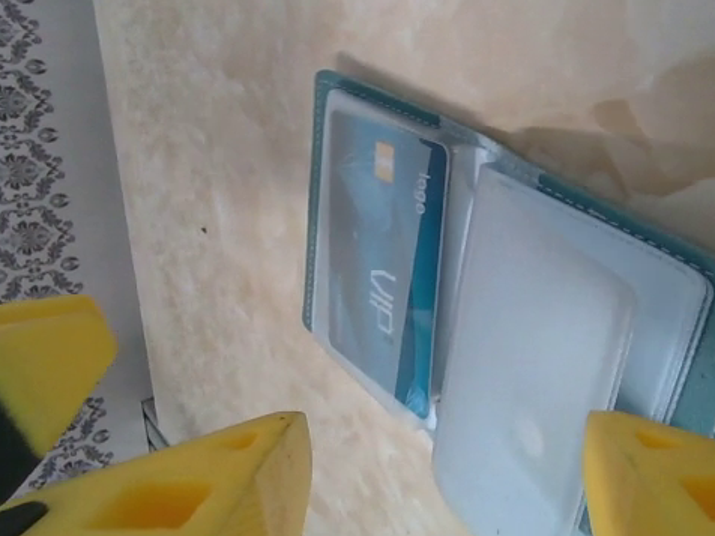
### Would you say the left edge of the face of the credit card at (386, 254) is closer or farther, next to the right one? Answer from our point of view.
farther

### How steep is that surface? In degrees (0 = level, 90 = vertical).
1°

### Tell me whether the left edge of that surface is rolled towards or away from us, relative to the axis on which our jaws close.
away

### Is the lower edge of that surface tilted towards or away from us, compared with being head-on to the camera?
away

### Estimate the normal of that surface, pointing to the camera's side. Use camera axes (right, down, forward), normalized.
x=-0.84, y=0.20, z=-0.51

